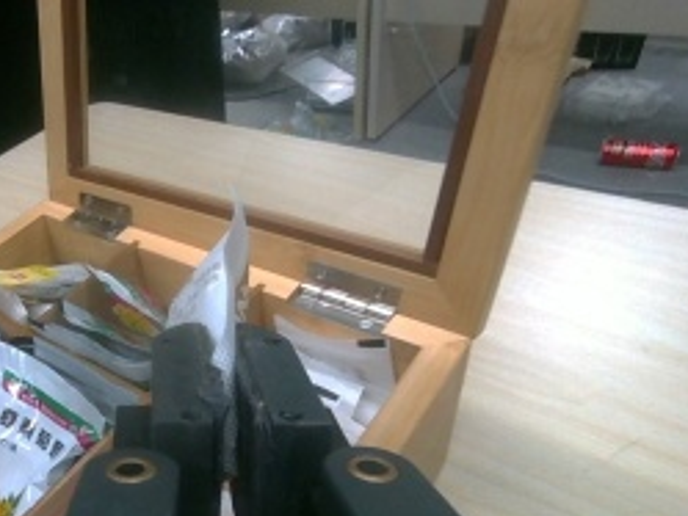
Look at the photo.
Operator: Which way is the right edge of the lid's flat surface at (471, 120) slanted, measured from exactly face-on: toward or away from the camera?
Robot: Toward
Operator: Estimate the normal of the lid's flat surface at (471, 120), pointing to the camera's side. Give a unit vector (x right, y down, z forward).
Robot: [-0.43, 0.24, -0.87]
